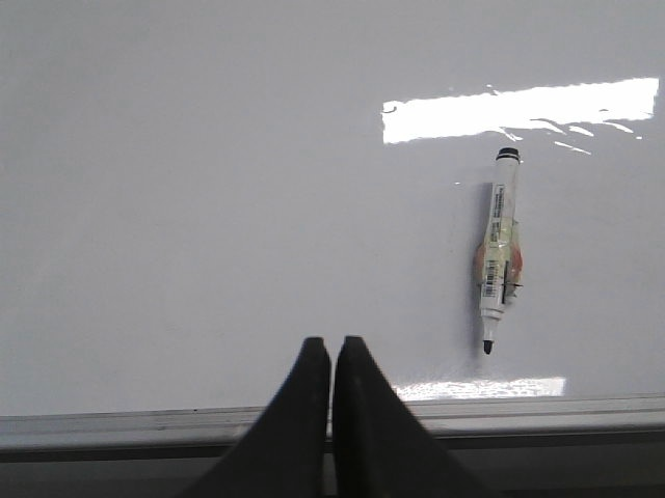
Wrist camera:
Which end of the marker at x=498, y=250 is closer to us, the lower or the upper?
Lower.

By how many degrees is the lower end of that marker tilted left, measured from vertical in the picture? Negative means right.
6

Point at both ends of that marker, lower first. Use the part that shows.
x=489, y=353 and x=509, y=148

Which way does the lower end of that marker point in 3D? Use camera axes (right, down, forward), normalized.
[-0.18, 0.96, -0.22]

